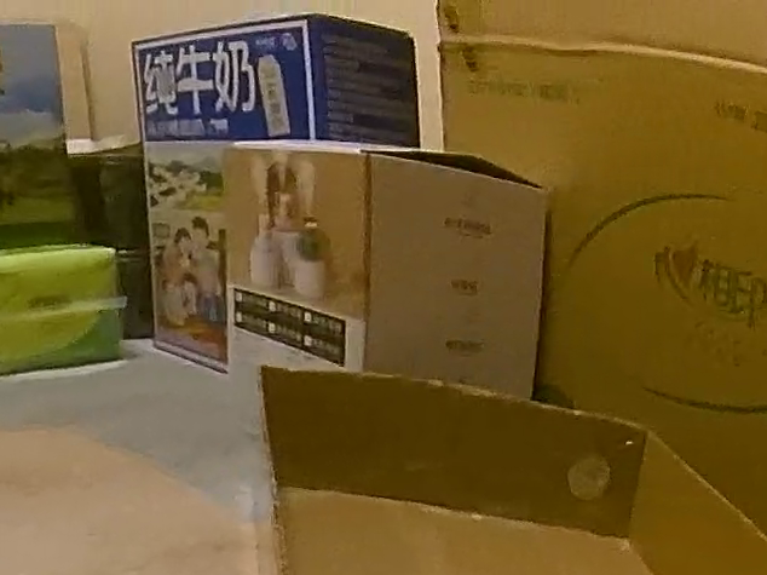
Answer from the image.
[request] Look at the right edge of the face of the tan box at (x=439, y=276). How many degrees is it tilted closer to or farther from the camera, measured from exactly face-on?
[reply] Farther from the camera by 43 deg.
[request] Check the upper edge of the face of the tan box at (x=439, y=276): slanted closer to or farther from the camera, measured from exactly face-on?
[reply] Closer to the camera.
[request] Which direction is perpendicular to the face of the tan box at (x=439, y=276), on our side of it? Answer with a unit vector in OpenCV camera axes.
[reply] [0.63, 0.13, -0.77]
